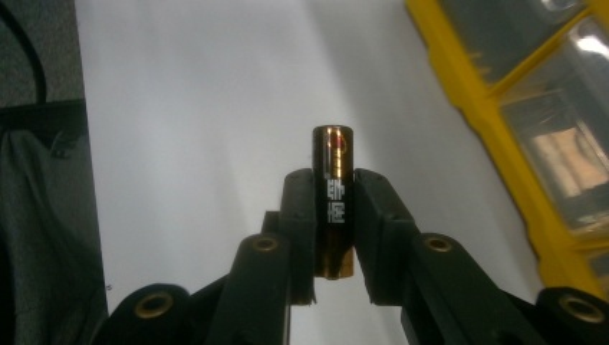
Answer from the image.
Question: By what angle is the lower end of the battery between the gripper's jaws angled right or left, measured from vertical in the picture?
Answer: 0°

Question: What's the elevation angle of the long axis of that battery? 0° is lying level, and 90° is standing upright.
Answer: 27°

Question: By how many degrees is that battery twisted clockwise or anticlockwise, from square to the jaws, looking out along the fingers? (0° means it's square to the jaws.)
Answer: 1° anticlockwise

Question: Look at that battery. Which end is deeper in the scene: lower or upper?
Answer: Lower

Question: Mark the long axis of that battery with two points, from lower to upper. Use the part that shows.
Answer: (334, 278) and (335, 125)

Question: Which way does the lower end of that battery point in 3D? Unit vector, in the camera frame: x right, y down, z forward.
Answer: (0.01, 0.99, 0.11)

